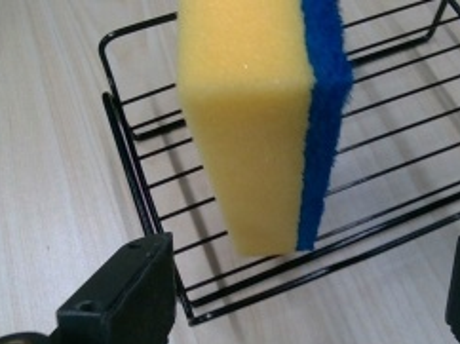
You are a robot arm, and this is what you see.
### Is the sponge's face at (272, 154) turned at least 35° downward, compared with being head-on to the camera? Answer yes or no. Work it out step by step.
Normal (right, down, forward): x=0.04, y=0.88, z=-0.48
Result: Yes.

